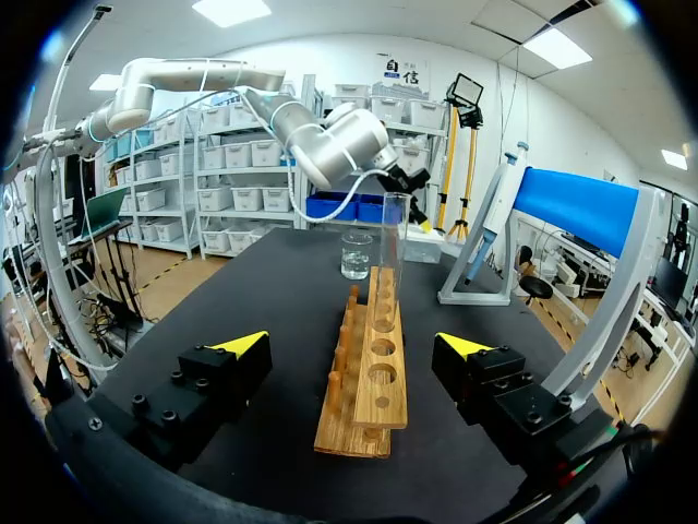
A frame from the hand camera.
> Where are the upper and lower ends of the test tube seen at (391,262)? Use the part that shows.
(398,193) and (381,332)
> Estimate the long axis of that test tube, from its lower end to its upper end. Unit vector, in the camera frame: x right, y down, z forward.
(0.05, -0.92, -0.39)
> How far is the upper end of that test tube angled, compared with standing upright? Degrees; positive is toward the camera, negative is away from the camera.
-1
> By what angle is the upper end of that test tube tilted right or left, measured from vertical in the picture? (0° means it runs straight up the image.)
right by 7°
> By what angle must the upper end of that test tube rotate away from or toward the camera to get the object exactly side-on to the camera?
turn it away from the camera by 24°
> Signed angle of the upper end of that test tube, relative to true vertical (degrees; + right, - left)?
-1
